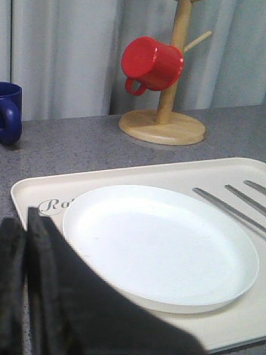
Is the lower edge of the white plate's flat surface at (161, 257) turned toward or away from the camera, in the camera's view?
Toward
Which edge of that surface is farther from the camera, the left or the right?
Right
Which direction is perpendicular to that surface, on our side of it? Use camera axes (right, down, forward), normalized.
(0.12, -0.86, -0.49)
